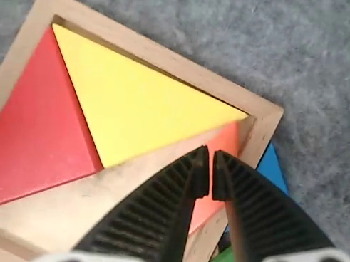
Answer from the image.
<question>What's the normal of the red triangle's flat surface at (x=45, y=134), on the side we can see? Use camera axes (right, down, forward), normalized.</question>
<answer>[-0.11, 0.06, -0.99]</answer>
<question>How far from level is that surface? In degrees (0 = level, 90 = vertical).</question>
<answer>3 deg.</answer>
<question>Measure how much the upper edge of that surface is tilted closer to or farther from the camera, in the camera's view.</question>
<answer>4 deg closer to the camera.</answer>
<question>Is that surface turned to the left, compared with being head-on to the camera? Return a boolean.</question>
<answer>True</answer>
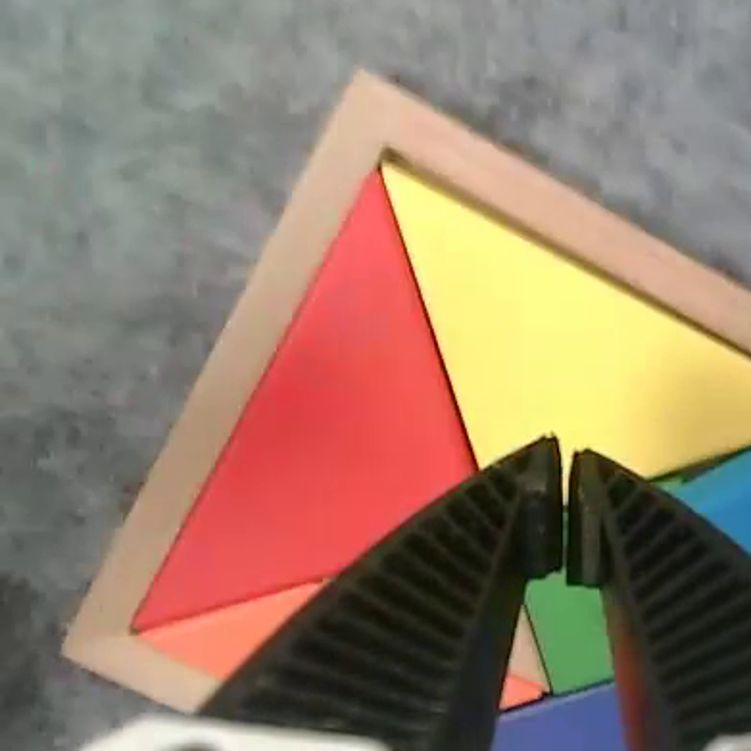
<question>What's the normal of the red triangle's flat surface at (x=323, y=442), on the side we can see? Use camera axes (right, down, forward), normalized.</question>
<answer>[-0.18, 0.19, -0.96]</answer>
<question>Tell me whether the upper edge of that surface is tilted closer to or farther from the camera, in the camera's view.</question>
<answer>Closer to the camera.</answer>
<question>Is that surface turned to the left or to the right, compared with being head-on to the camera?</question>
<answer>To the left.</answer>
